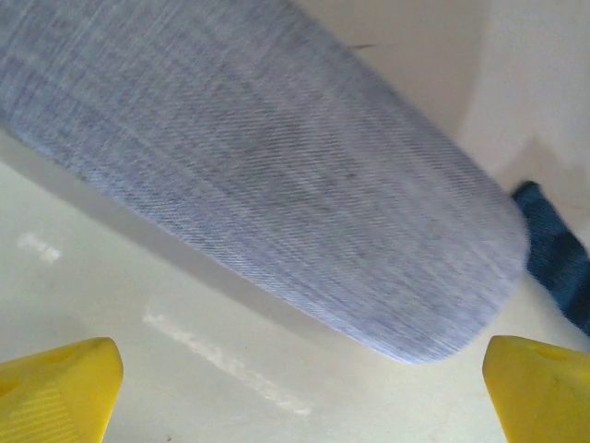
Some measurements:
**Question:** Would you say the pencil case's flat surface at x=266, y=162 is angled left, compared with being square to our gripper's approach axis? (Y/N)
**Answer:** N

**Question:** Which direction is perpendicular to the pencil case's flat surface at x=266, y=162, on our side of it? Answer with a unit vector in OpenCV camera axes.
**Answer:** x=0.18, y=0.20, z=-0.96

